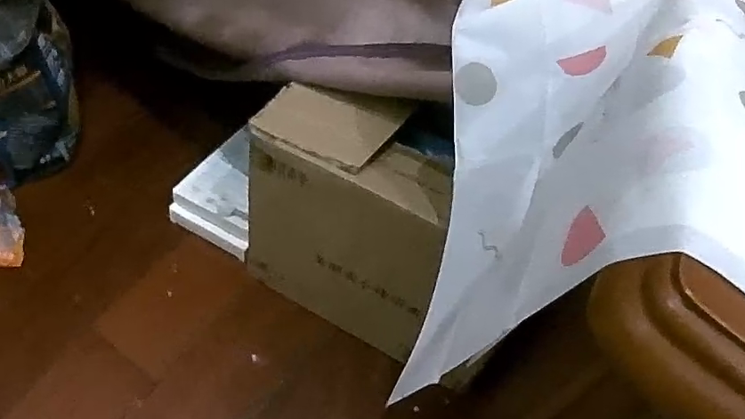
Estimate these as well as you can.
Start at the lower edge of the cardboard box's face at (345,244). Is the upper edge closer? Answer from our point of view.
yes
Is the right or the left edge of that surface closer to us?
right
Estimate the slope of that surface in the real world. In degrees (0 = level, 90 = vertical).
89°
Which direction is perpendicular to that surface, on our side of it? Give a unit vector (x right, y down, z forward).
[-0.45, 0.60, -0.66]
